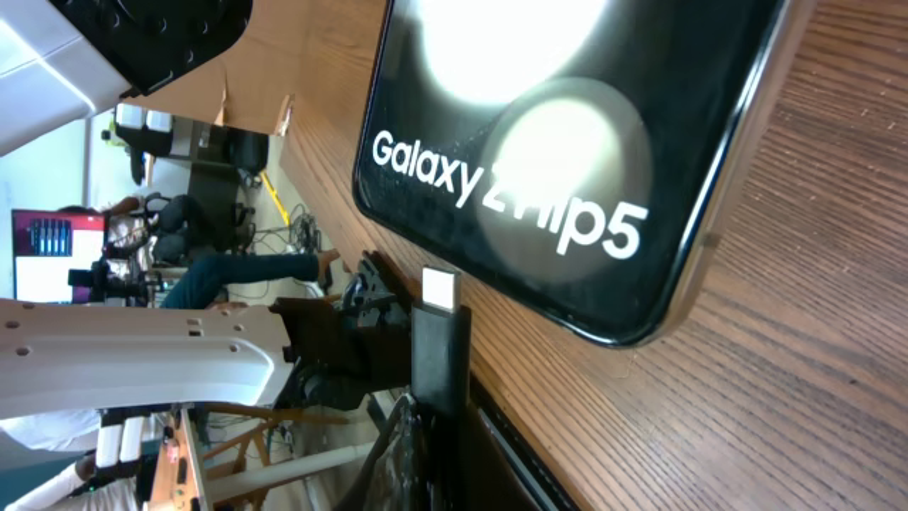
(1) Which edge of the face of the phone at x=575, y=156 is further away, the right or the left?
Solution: The left edge
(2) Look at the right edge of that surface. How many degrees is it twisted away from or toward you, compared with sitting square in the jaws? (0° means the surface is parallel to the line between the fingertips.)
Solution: Toward me by 43°
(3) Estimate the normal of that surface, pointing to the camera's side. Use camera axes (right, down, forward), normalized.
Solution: (-0.68, -0.01, -0.73)
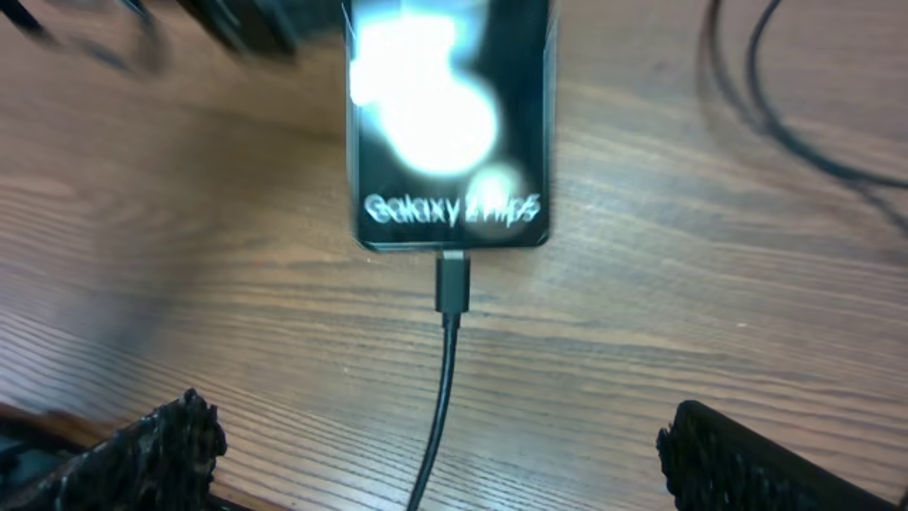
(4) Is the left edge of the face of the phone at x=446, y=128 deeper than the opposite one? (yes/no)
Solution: No
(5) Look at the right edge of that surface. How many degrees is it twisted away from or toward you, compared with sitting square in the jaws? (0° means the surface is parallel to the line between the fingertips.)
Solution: Away from me by 11°
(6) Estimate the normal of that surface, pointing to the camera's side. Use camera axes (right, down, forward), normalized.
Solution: (0.20, 0.04, -0.98)
